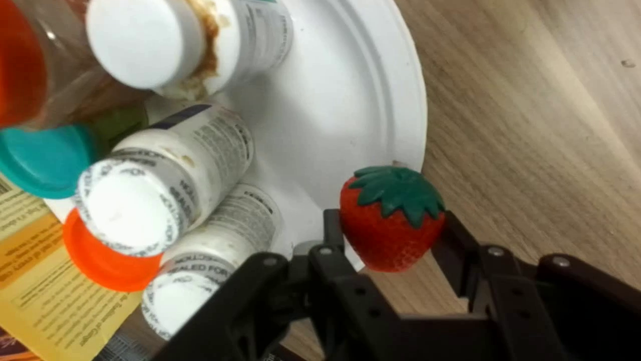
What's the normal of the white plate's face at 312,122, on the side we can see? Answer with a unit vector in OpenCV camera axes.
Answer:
x=-0.15, y=0.39, z=-0.91
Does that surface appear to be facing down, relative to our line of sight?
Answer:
Yes
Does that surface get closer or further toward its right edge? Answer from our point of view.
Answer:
Closer
